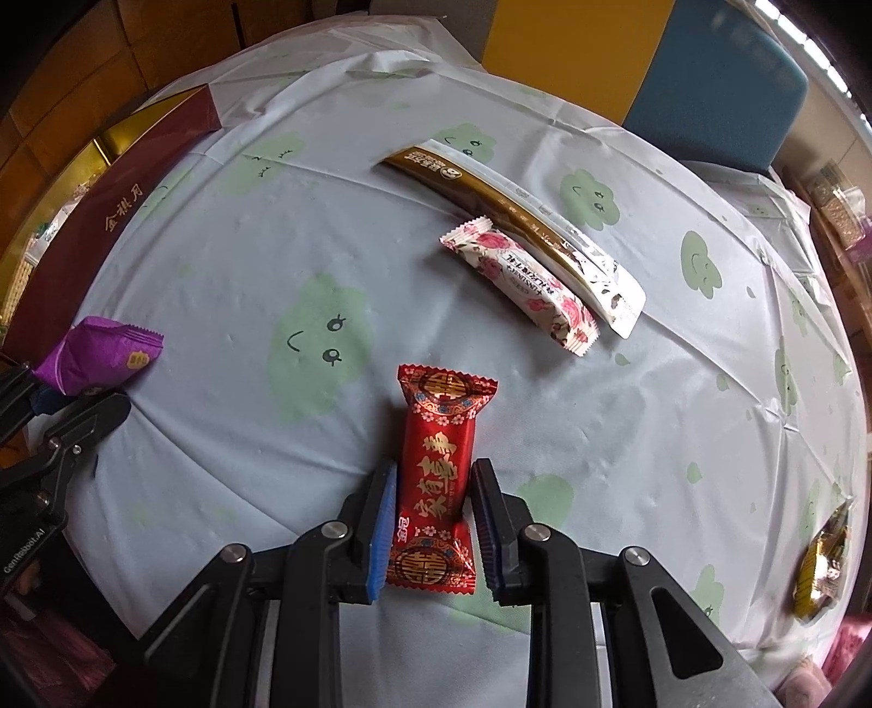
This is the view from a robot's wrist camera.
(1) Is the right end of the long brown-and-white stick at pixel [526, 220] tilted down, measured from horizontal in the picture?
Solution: Yes.
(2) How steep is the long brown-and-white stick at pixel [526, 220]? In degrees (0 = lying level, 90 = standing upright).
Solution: 1 degree.
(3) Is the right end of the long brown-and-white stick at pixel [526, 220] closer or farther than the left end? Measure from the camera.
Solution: Closer.
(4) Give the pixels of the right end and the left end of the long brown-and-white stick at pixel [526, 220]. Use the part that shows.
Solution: [643, 319] and [393, 142]
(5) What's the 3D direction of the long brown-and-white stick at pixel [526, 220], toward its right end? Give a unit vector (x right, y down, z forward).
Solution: (0.74, 0.64, -0.18)
